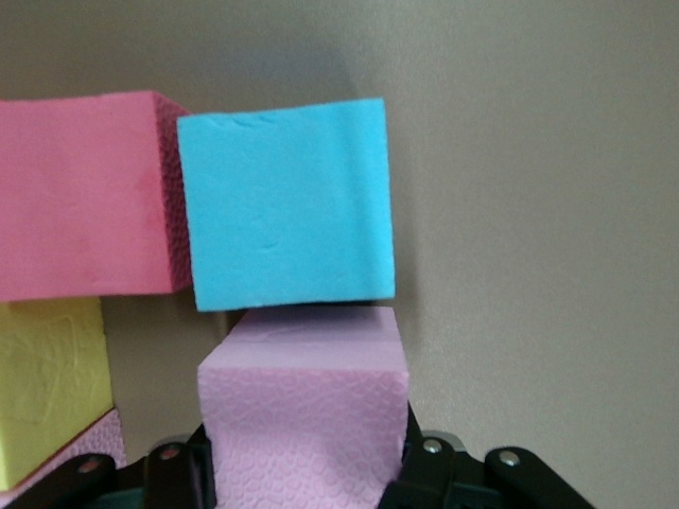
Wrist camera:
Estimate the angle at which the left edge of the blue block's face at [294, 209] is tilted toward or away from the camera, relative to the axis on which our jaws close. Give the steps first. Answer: Normal (right, down, forward): (-0.04, 0.09, -1.00)
Line between the fingertips: (1.00, -0.01, 0.00)
Result: 3 deg away
